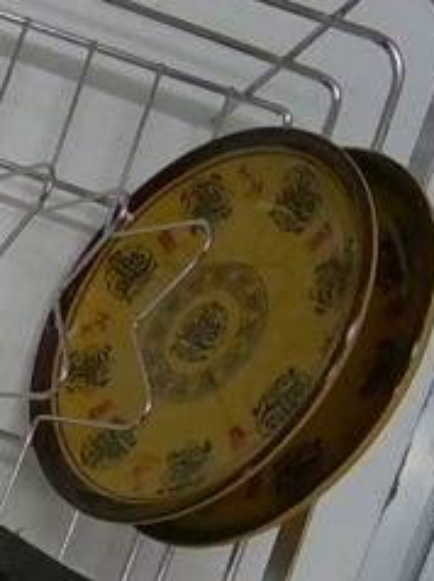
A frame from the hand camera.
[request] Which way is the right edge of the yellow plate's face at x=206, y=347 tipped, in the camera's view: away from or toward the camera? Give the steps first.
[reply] Normal (right, down, forward): (-0.66, -0.41, -0.63)
Result: toward
